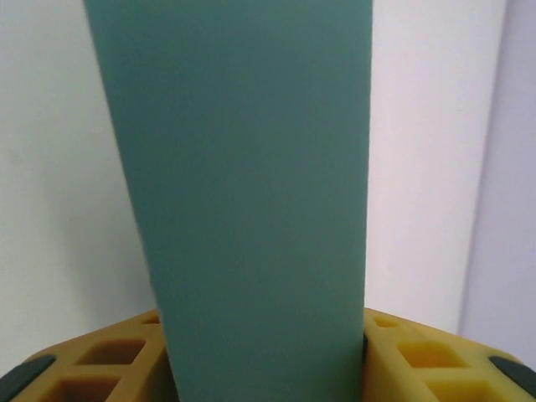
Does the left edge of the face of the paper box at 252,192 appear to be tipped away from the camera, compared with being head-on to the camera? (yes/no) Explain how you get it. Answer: Normal (right, down, forward): x=0.18, y=0.27, z=-0.94
Result: no
